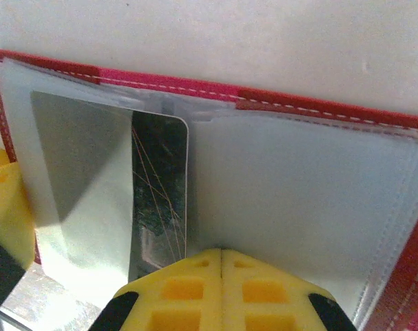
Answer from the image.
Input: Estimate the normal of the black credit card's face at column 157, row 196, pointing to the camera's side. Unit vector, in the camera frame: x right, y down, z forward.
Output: [-0.34, 0.39, -0.86]
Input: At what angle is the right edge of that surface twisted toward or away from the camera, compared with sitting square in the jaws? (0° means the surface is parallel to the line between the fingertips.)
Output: Toward by 17 deg
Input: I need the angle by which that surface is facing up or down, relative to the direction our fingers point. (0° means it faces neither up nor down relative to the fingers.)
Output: Up by 2 deg
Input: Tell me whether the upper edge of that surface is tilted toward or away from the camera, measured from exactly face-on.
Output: Toward
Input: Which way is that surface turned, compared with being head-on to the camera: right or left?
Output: Left
